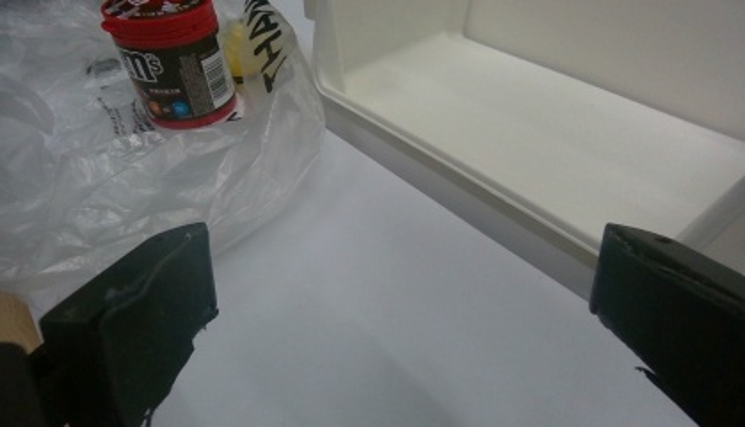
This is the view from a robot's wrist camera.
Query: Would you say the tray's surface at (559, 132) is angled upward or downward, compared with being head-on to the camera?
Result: up
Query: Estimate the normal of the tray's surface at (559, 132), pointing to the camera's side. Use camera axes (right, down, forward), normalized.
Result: (0.02, -0.70, -0.72)
